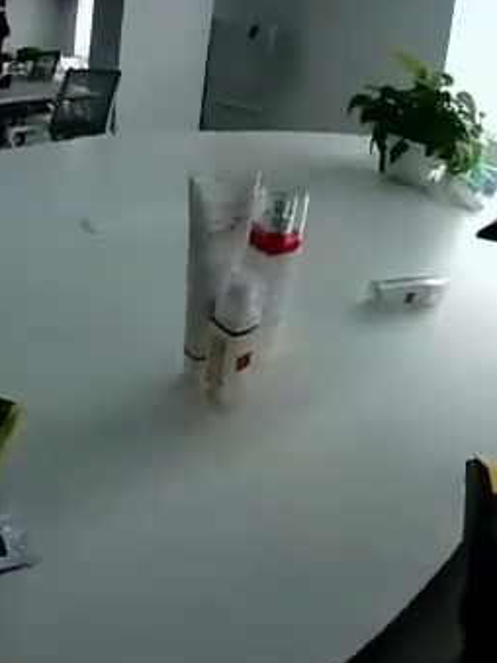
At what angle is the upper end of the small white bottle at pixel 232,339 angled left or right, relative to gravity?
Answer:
right by 1 degree
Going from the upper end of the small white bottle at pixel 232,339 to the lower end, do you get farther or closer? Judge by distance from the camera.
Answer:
farther
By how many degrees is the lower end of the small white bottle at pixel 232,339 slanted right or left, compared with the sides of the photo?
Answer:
left by 10 degrees
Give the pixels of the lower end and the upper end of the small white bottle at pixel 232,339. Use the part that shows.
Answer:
220,405 and 243,273
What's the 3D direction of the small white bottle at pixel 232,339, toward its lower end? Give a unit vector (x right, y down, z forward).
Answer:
[-0.16, 0.83, 0.53]
